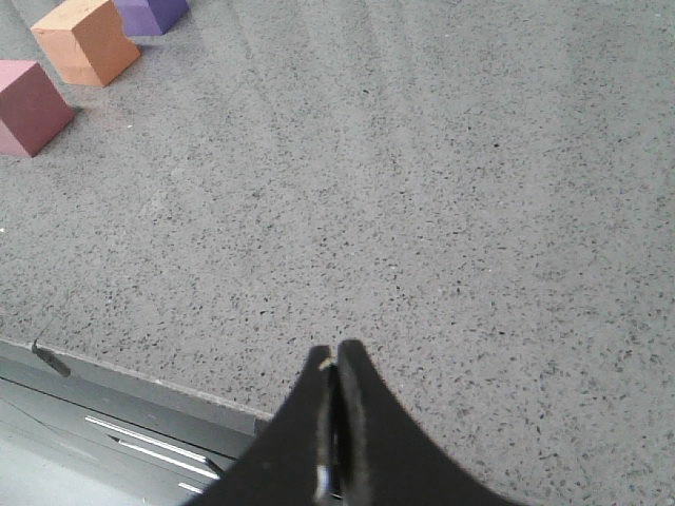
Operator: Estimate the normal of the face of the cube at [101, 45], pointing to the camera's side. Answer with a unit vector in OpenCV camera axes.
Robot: x=0.87, y=0.23, z=-0.44
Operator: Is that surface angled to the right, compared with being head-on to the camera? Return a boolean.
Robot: true
